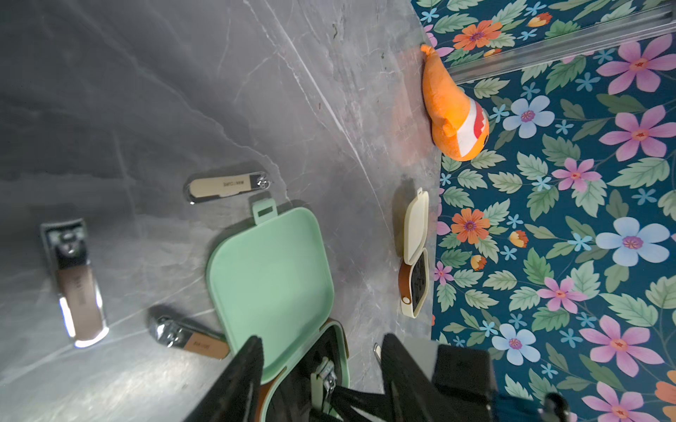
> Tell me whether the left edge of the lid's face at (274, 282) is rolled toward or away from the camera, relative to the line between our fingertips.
Toward
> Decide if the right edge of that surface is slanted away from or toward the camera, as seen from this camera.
Away
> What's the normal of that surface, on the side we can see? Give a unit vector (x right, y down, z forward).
(0.81, 0.04, -0.58)
